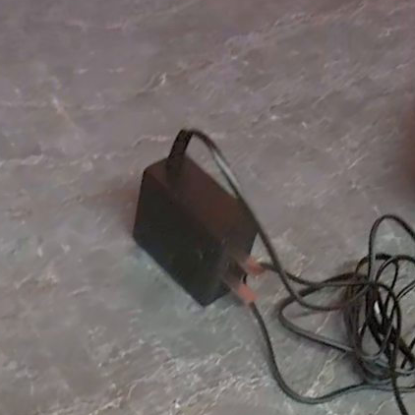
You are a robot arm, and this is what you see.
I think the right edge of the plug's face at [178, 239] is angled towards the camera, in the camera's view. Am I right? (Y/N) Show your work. Normal (right, down, forward): [-0.66, 0.28, -0.70]
Result: Y
